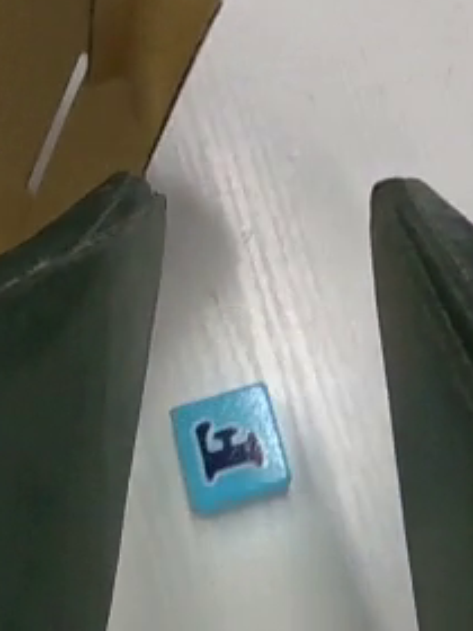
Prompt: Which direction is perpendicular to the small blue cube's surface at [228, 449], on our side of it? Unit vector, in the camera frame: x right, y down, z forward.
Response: [-0.02, -0.25, -0.97]

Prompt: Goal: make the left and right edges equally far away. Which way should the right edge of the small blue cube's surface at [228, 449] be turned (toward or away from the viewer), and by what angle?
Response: turn it 2 degrees away from the viewer

